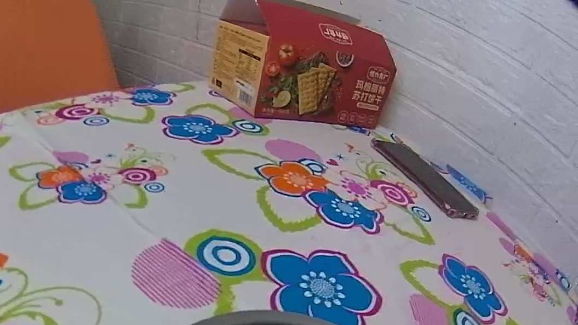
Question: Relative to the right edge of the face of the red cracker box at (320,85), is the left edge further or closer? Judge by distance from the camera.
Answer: closer

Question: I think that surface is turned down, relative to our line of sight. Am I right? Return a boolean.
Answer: true

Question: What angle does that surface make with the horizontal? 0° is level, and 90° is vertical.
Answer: 89 degrees

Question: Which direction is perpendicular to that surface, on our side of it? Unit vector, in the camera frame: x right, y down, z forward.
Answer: (0.55, 0.47, -0.69)

